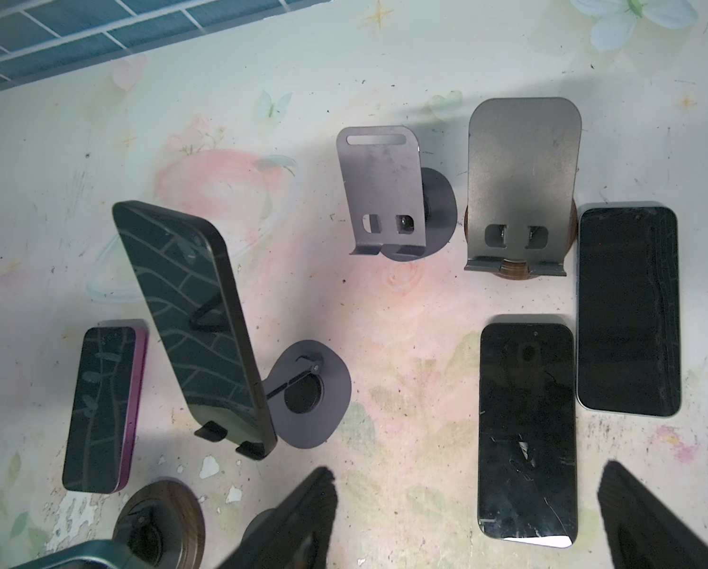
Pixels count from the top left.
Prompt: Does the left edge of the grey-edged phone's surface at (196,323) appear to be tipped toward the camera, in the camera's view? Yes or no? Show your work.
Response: Normal (right, down, forward): x=-0.59, y=0.39, z=-0.71
Result: no

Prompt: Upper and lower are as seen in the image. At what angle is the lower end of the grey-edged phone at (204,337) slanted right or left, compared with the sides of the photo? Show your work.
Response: Ends: lower (251,464); upper (151,198)
Result: 21° right

